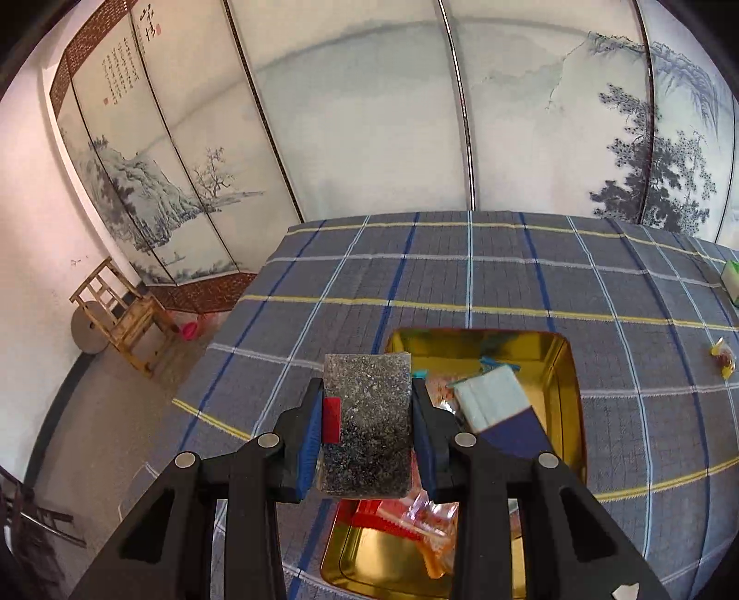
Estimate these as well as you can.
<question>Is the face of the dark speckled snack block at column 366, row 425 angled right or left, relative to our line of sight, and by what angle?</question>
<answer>4° left</answer>
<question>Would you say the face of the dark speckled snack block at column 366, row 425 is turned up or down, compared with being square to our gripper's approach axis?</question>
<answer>up</answer>
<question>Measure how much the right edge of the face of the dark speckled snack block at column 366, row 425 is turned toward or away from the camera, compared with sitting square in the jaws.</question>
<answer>5° toward the camera</answer>
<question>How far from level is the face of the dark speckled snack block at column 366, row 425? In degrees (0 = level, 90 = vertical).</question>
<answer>26°</answer>
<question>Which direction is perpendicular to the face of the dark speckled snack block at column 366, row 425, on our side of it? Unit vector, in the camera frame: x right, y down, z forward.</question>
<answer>[-0.06, -0.39, -0.92]</answer>
